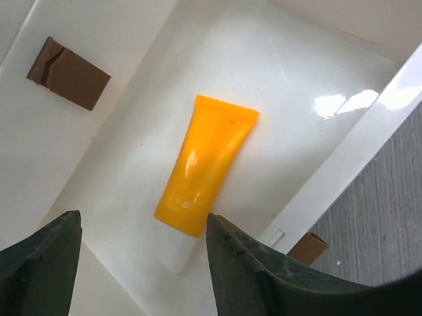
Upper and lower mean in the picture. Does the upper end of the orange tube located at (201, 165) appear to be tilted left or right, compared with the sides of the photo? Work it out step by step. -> Ends: upper (226, 100); lower (176, 229)
Result: right
